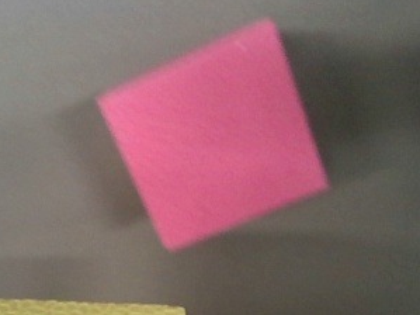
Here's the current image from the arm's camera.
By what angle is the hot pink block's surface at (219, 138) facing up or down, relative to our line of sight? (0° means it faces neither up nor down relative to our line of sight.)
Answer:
Down by 9°
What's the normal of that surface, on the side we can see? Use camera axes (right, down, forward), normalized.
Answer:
[0.11, 0.19, -0.98]
